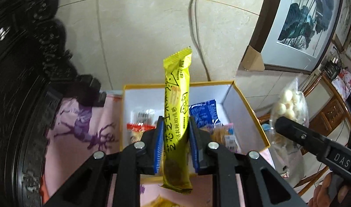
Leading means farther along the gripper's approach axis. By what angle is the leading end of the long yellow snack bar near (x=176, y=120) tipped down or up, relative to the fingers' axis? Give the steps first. Ends: upper (x=176, y=47); lower (x=175, y=193)
Axis, lower to upper (right, down, forward): (0.01, -0.99, 0.14)
Fingers: (-0.01, -0.39, 0.92)
Result: up by 59 deg
